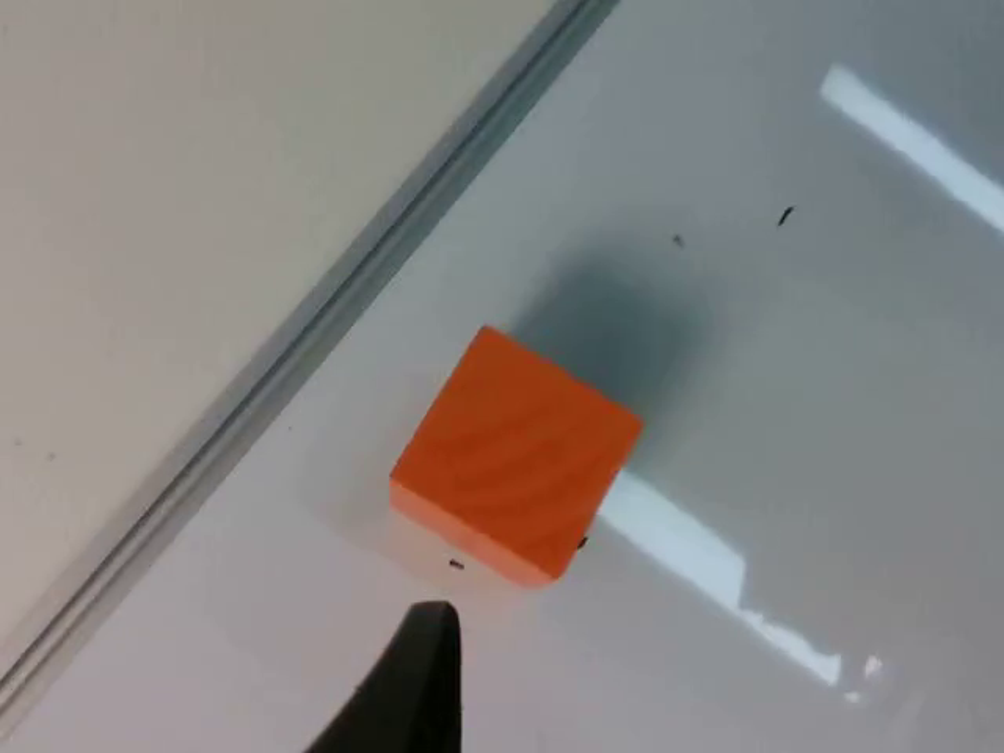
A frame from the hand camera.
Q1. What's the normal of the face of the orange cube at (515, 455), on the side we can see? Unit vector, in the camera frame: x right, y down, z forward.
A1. [0.05, -0.28, -0.96]

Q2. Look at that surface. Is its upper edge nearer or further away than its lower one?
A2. further away

